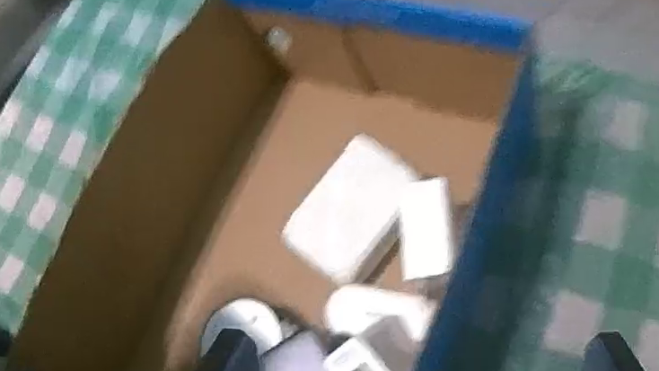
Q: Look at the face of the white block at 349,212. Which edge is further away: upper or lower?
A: the upper edge
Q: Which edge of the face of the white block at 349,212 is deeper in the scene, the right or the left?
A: the left edge
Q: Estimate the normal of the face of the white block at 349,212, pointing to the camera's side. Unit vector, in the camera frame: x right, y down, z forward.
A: x=-0.36, y=-0.41, z=-0.84
